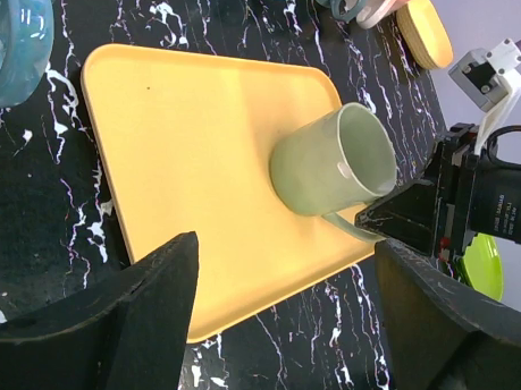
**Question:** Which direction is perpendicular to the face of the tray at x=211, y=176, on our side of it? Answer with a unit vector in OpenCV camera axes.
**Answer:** (0.67, -0.27, -0.69)

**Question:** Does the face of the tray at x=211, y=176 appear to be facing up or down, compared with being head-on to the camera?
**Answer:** up

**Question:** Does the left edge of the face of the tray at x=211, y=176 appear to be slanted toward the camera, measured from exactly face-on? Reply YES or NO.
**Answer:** YES

